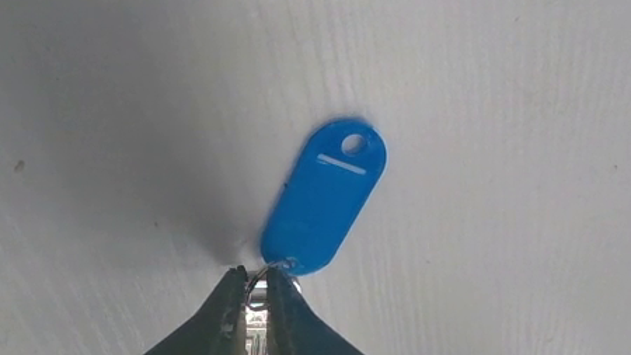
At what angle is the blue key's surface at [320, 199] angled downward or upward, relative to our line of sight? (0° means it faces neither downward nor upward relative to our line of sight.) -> 30 degrees downward
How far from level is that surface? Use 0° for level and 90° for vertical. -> 3 degrees
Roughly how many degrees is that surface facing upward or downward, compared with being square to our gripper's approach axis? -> 19 degrees upward
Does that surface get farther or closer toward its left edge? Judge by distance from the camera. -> Closer
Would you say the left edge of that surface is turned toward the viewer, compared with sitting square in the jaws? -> Yes
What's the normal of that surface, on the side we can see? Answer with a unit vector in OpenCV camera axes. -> (0.23, 0.45, -0.86)
